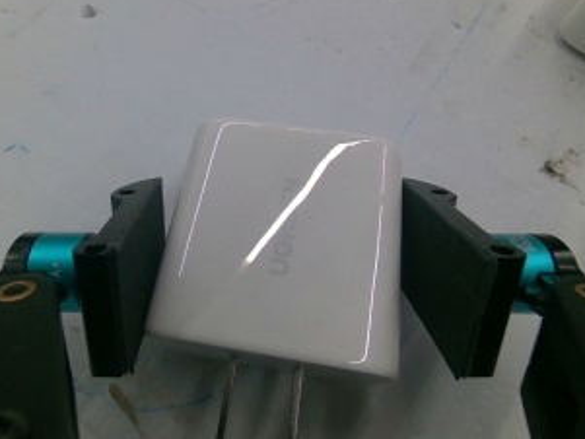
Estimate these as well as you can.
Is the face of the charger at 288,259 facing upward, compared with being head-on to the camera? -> yes
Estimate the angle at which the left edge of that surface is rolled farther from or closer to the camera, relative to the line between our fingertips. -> 4° farther
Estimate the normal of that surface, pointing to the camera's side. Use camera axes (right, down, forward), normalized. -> x=0.05, y=-0.37, z=-0.93
